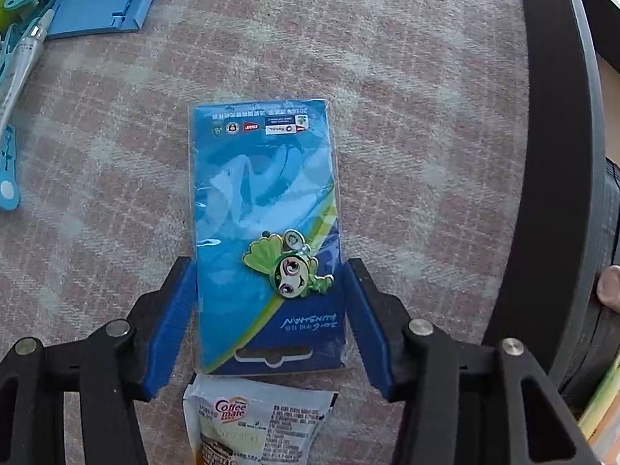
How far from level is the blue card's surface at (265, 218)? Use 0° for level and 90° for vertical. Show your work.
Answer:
Normal (right, down, forward): [0.09, -0.05, -0.99]
Up: [0.08, -0.03, -1.00]
Result: 1°.
